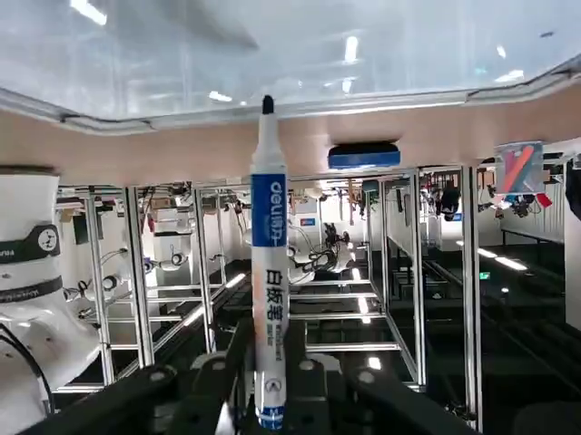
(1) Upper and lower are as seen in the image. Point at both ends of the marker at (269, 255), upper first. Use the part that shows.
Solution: (268, 95) and (270, 429)
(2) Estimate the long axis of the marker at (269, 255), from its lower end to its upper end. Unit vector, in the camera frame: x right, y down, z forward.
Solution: x=0.00, y=-1.00, z=-0.10
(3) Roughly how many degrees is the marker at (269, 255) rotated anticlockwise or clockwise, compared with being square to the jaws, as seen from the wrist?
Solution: 0 degrees
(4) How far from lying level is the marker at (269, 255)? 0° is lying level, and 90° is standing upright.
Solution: 86 degrees
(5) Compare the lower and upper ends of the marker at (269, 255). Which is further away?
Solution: The lower end
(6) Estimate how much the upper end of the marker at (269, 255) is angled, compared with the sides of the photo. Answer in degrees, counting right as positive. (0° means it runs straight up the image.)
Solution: 0
